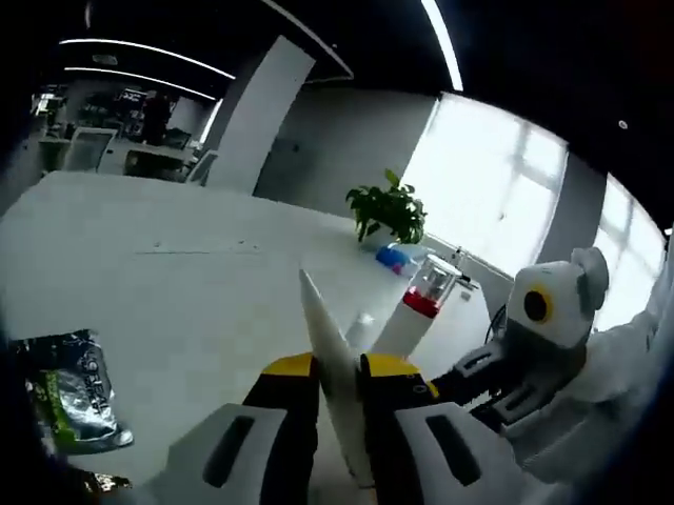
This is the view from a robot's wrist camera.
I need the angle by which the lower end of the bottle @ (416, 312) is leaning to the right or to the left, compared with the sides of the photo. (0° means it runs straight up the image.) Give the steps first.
Ends: lower (383, 360); upper (446, 261)
Result: left by 32 degrees

